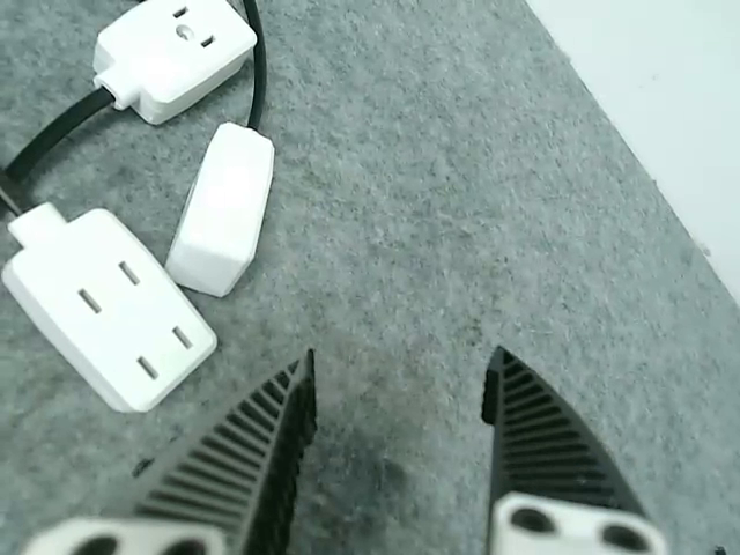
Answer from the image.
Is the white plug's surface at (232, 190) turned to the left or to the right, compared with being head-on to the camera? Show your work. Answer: Normal (right, down, forward): (0.47, -0.44, -0.77)
Result: to the right
